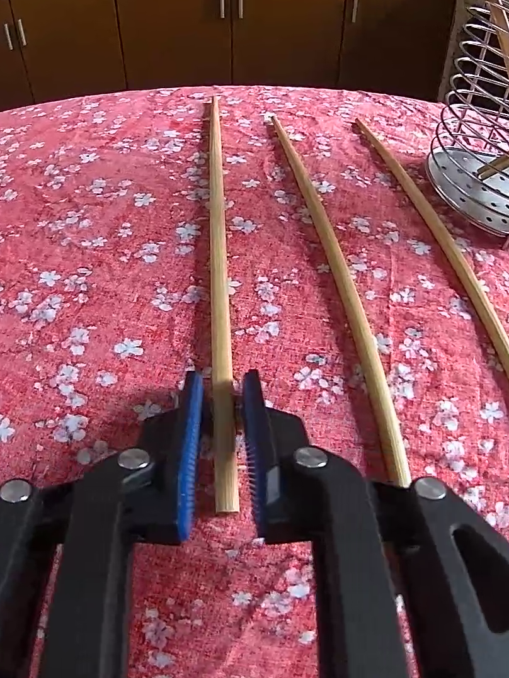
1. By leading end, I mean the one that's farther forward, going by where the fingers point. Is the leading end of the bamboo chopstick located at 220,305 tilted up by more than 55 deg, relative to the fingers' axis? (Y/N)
N
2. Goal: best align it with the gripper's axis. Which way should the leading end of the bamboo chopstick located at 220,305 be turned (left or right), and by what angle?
Turn it right by 2 deg
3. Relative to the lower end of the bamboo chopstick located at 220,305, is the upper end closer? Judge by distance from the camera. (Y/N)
N
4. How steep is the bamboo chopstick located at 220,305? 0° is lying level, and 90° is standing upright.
0 deg
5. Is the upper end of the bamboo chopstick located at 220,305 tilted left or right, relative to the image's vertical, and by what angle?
Left by 2 deg
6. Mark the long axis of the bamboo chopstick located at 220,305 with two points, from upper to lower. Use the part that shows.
213,96 and 227,512
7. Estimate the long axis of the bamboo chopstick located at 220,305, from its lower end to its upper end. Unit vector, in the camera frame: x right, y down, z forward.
(-0.08, -0.85, 0.51)
